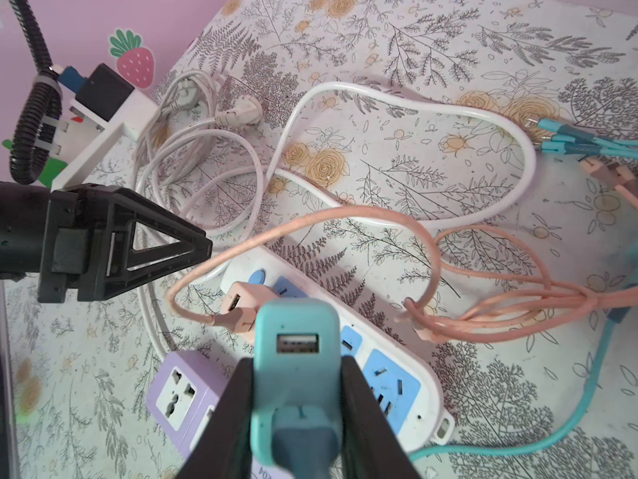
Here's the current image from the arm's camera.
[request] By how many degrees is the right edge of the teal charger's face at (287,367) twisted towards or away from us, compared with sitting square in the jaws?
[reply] 1 deg towards
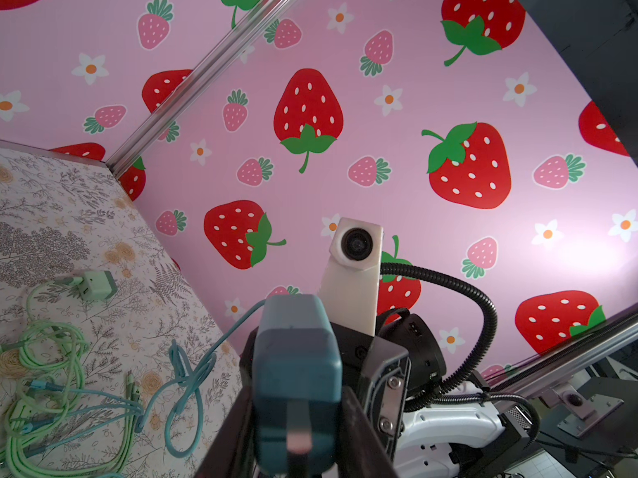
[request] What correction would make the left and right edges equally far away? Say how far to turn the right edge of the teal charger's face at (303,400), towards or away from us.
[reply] Turn it 2 deg towards us
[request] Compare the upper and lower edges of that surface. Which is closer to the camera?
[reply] Upper
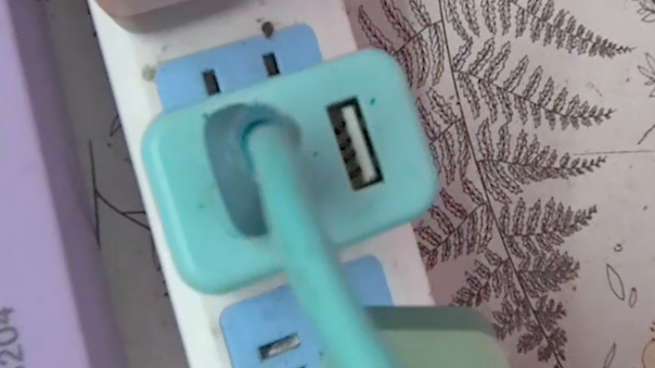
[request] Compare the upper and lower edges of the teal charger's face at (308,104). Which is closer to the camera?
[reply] Lower
